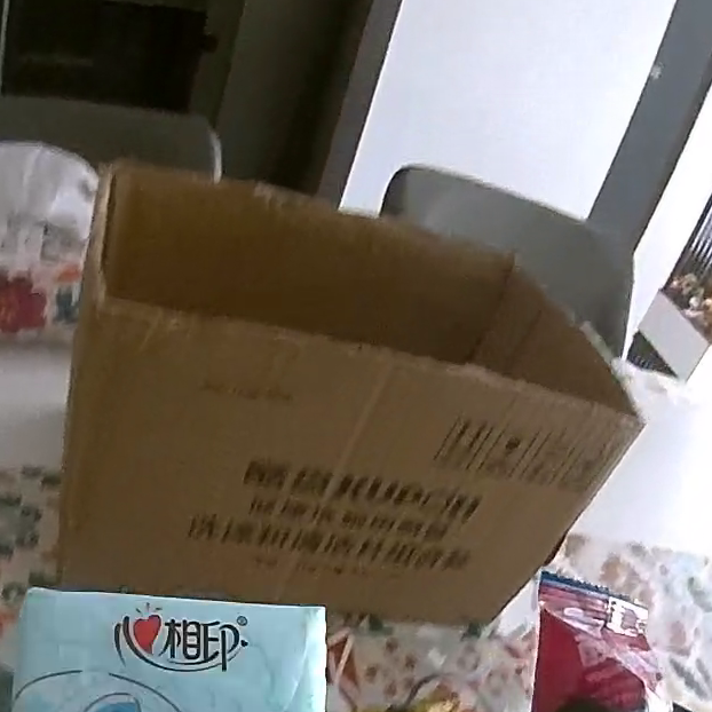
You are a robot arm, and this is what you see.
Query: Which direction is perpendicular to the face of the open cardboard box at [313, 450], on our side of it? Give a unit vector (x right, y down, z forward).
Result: (0.19, 0.57, -0.80)
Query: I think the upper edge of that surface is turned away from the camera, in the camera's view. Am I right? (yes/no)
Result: no
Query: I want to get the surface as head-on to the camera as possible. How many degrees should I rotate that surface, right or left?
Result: turn it left by 11 degrees
